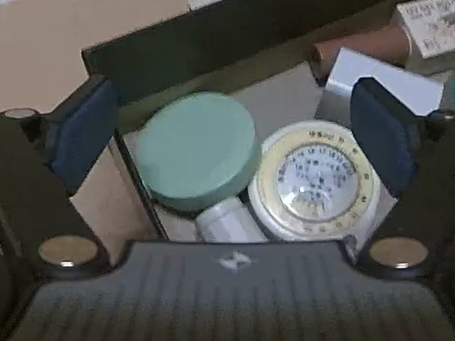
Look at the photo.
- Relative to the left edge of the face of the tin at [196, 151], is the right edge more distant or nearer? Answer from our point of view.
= nearer
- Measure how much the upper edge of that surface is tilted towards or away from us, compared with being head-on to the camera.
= away by 26°
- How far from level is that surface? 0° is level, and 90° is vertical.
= 11°
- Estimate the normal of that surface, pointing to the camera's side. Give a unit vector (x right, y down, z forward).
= (-0.13, -0.40, -0.91)
